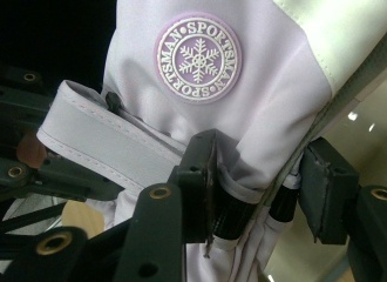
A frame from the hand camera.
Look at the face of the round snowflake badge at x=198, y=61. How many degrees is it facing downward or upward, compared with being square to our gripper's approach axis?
down by 4 degrees
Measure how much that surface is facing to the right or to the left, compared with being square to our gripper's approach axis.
left by 4 degrees
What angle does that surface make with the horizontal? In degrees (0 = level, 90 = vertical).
48 degrees
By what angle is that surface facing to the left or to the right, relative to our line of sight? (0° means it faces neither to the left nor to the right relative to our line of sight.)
left by 10 degrees
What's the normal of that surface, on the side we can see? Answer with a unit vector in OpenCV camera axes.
[-0.19, 0.38, -0.90]
